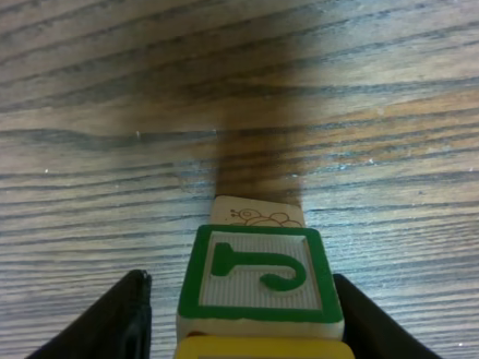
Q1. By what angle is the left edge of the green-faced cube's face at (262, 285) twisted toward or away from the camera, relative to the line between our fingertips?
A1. 1° toward the camera

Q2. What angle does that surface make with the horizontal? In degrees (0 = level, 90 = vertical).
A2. 87°

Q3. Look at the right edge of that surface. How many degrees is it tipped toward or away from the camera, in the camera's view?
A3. 4° away from the camera

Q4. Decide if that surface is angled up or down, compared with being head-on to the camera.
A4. Up

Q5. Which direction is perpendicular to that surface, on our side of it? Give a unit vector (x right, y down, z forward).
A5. [0.01, -0.88, -0.47]

